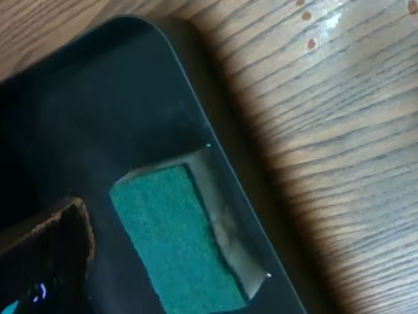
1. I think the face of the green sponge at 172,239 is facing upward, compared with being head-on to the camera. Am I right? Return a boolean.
False
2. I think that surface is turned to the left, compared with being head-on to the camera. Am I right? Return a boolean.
True
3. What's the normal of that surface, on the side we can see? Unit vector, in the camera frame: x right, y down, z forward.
[-0.43, 0.40, -0.81]
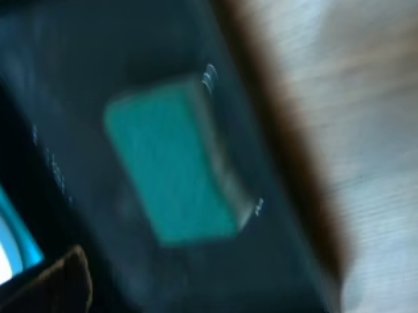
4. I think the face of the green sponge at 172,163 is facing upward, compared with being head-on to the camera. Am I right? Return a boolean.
False
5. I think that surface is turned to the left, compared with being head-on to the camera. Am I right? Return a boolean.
True
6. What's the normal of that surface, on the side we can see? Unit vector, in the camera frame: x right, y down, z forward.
[-0.39, 0.44, -0.81]
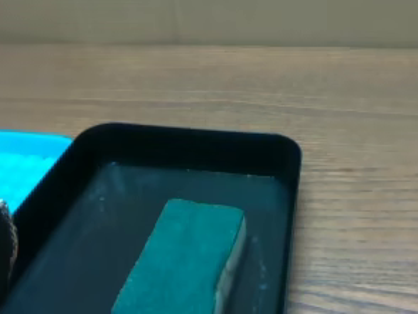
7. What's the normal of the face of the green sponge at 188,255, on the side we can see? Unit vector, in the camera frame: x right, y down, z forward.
[-0.07, -0.79, -0.60]
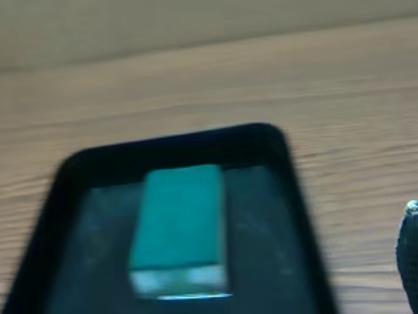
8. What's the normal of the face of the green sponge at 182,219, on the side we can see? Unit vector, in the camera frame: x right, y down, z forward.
[-0.16, -0.78, -0.61]
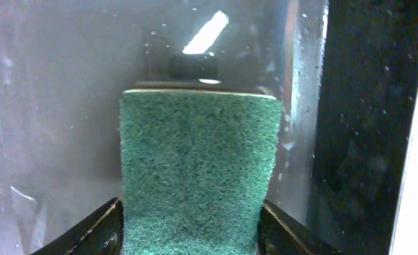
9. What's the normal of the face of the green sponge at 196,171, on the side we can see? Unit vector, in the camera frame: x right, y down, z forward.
[0.08, 0.19, -0.98]
